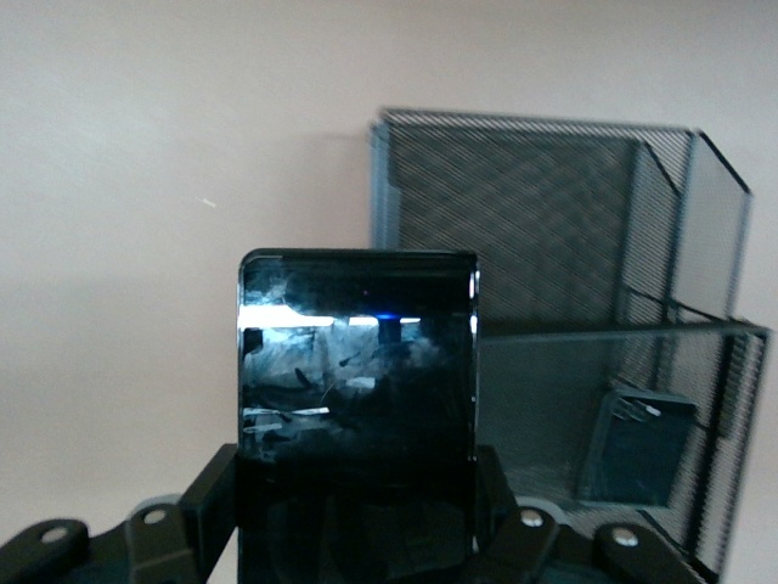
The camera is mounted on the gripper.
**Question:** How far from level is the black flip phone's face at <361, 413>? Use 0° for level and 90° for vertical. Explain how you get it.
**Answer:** Normal (right, down, forward): x=0.02, y=0.01, z=-1.00
Up: x=0.16, y=0.20, z=-0.97
Result: 14 deg

